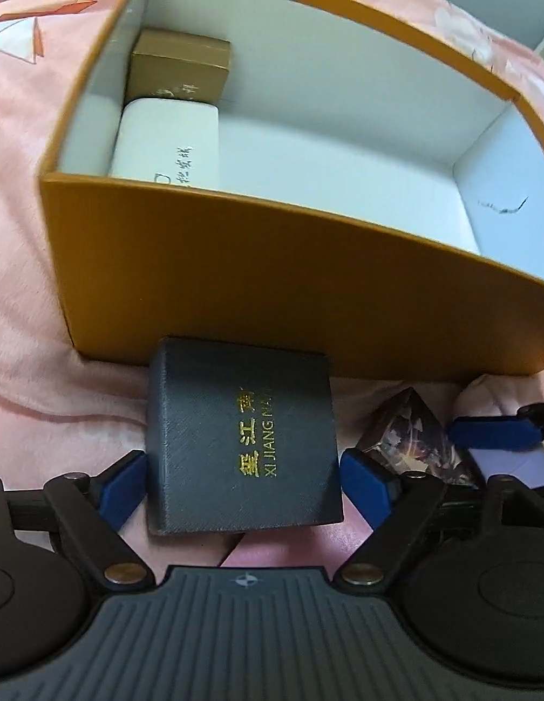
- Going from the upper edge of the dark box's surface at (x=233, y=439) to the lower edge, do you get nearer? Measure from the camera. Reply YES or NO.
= YES
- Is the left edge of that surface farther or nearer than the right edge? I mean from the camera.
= nearer
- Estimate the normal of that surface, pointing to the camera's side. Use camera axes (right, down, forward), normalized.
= x=0.36, y=-0.47, z=-0.81
